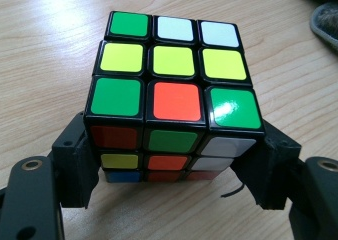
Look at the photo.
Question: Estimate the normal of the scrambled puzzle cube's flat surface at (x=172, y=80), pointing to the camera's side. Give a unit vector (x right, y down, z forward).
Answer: (0.19, -0.50, -0.85)

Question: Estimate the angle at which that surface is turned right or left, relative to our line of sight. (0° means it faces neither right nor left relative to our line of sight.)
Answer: Right by 15°.

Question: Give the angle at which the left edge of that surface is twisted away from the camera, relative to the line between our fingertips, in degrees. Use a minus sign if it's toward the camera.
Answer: -5

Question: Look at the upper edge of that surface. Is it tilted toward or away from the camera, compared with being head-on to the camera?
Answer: Away from the camera.

